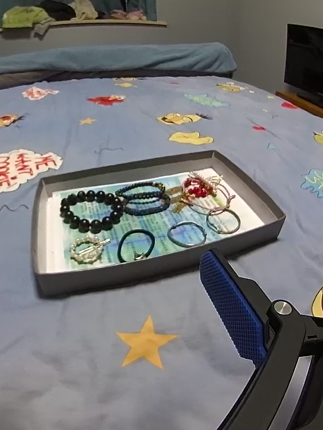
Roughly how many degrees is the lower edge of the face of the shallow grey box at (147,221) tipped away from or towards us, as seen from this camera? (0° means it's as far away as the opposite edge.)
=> towards by 48 degrees
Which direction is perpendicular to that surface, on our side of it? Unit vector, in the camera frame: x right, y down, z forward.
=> (0.06, -0.76, -0.64)
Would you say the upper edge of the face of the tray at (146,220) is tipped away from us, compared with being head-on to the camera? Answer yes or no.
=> yes
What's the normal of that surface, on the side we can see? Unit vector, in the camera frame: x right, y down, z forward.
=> (0.06, -0.76, -0.65)
